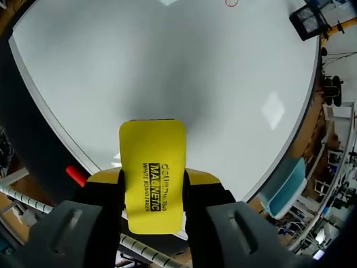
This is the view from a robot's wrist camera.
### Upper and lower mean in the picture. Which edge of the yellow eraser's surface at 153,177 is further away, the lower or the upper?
lower

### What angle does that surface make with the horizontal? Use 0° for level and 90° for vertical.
6°

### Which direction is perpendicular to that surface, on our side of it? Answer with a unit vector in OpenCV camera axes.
(0.14, 0.08, -0.99)

